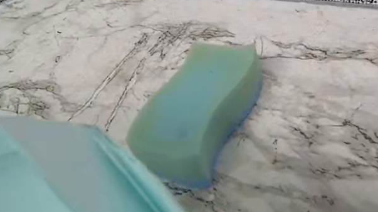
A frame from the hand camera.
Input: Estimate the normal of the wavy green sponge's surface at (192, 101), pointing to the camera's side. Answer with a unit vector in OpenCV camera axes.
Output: (-0.29, -0.73, -0.62)
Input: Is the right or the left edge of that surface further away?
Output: Left.
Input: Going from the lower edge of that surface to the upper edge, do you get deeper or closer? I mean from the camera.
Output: Deeper.
